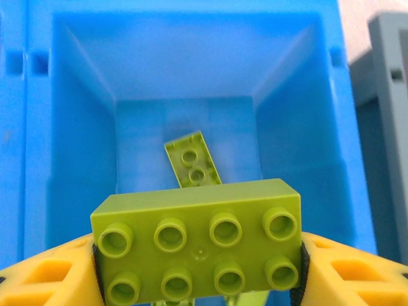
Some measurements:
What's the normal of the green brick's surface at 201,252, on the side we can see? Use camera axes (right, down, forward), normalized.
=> [0.06, 0.14, -0.99]
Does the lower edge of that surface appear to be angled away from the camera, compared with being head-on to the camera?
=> Yes.
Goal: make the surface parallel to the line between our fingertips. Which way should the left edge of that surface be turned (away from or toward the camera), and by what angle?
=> Turn it away from the camera by 3°.
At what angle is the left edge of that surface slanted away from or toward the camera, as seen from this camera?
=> Toward the camera by 3°.
